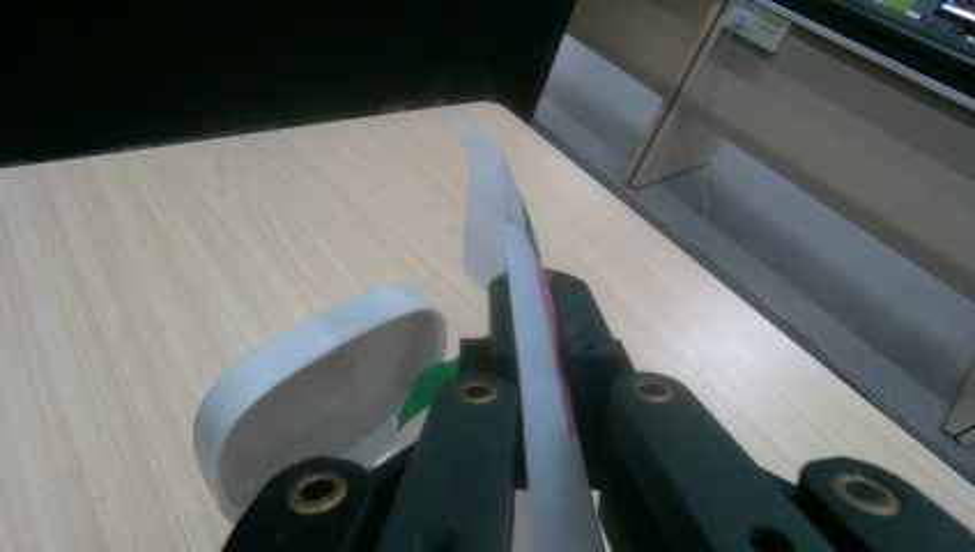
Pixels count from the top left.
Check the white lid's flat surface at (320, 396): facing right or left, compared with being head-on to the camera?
right

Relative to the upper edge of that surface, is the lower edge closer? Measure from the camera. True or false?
false

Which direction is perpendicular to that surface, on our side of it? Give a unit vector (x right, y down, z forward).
(0.67, 0.66, -0.33)

